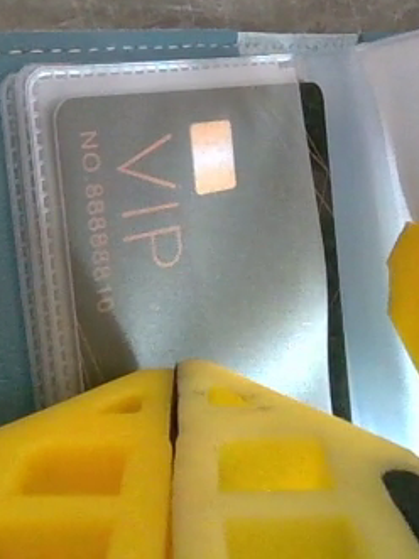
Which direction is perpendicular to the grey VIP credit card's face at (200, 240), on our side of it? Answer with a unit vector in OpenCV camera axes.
x=0.67, y=0.08, z=-0.74
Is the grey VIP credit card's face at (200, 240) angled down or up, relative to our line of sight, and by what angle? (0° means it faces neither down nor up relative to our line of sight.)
3° down.
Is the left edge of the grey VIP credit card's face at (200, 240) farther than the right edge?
No.
